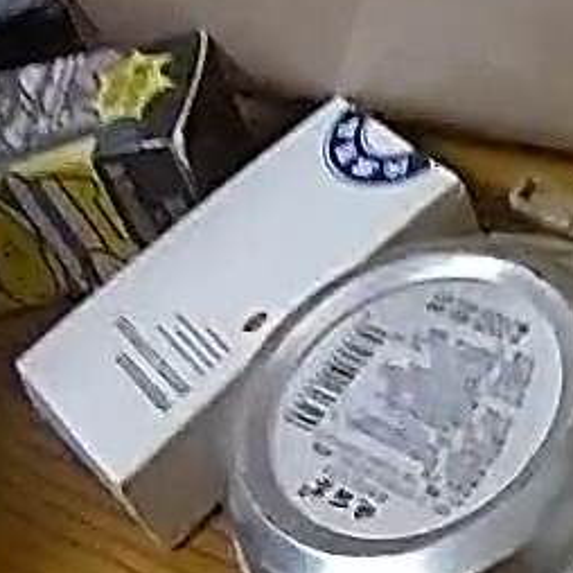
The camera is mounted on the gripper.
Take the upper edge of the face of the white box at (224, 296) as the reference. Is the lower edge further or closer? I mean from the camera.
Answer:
closer
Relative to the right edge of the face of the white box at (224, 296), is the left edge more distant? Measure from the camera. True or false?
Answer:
true
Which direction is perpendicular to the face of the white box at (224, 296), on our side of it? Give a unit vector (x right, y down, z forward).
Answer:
(-0.38, -0.65, -0.65)
